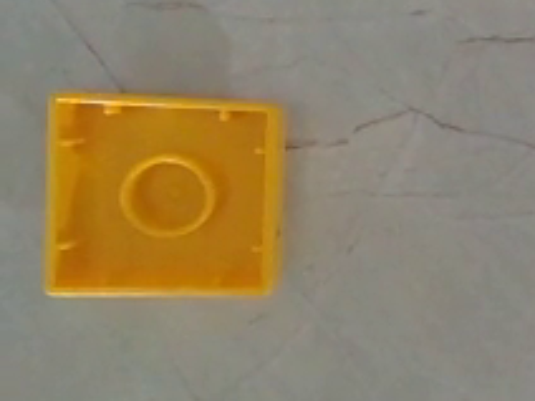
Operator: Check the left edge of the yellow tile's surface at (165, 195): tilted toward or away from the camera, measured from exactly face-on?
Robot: away from the camera
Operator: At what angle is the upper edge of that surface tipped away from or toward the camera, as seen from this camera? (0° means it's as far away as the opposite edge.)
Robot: 6° toward the camera
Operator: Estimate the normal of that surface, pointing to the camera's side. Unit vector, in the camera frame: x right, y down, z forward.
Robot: [-0.17, 0.11, -0.98]
